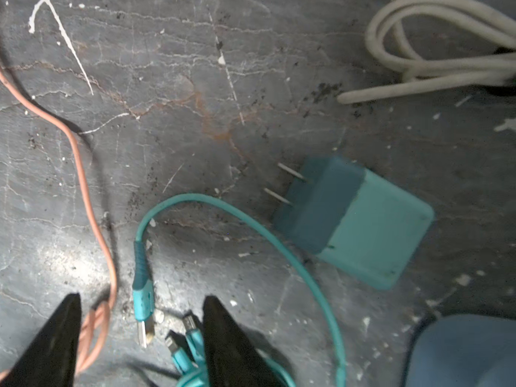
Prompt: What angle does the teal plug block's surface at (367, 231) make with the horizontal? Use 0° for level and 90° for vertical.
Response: 3 degrees.

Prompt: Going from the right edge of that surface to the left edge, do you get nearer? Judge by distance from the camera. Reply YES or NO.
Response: YES

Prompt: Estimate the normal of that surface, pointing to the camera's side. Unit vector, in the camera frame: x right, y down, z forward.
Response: (0.31, 0.12, -0.94)

